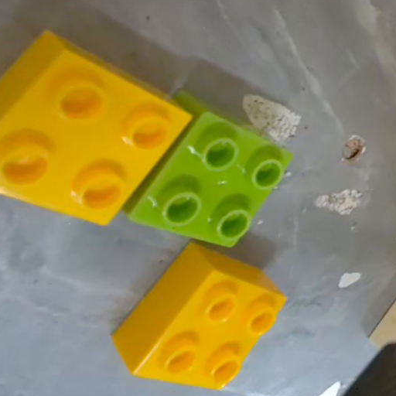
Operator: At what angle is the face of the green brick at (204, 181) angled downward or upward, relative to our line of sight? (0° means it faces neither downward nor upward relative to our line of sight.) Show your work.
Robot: Normal (right, down, forward): (0.36, 0.41, -0.84)
Result: 25° downward
